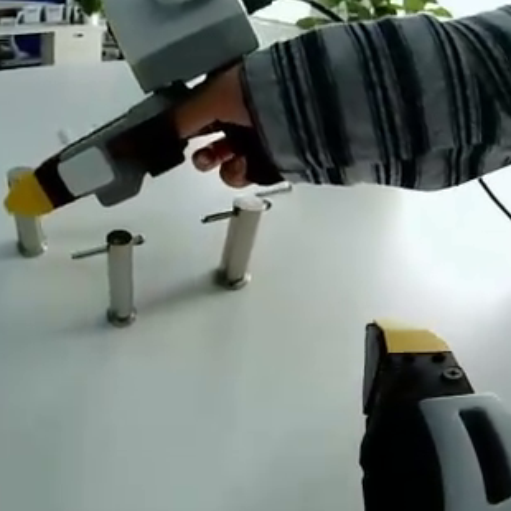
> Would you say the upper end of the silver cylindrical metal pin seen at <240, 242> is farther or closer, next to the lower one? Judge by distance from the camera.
Closer
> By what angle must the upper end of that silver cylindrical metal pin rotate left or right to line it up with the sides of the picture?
Turn it 12 degrees left
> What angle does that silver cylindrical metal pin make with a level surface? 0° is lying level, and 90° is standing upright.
89 degrees
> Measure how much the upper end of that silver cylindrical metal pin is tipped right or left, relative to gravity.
1 degree left
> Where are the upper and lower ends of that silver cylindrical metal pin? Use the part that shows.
<249, 195> and <229, 288>
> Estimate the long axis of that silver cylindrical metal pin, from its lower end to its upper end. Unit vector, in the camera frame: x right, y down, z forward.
x=0.19, y=-0.76, z=-0.62
